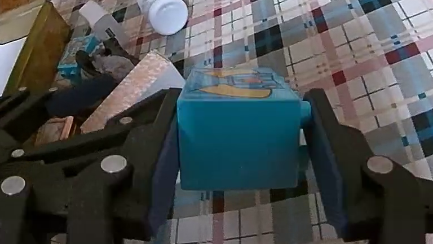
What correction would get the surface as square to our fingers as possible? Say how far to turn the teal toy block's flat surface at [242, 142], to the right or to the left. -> turn it to the left by 1°
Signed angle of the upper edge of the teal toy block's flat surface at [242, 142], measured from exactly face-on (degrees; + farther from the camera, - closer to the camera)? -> -22
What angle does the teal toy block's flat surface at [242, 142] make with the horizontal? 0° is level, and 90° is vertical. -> 53°
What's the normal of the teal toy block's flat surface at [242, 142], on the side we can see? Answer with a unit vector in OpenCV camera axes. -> [-0.06, 0.32, -0.95]
